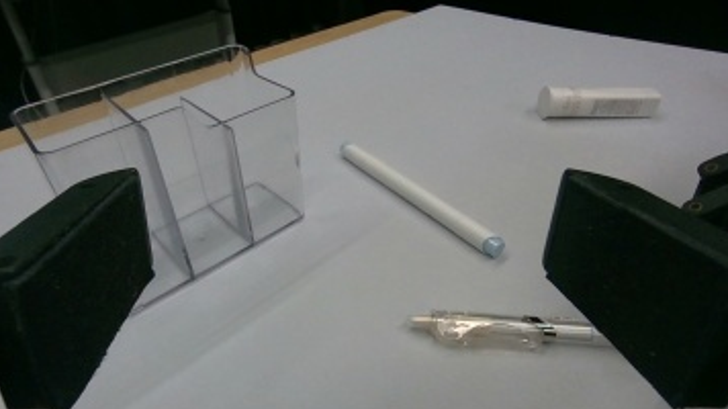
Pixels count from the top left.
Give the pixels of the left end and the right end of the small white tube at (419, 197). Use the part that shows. (342, 146) and (501, 251)
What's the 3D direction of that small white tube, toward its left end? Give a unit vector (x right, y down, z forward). (-0.62, -0.47, 0.63)
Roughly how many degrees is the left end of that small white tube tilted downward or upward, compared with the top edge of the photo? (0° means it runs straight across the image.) 33 deg up
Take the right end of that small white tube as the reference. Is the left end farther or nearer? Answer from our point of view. Farther
